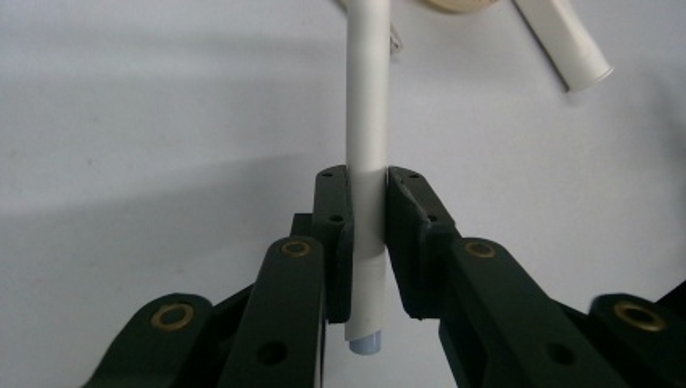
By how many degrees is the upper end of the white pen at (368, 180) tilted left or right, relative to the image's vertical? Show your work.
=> Ends: upper (367, 0); lower (368, 354)
Result: 0°.
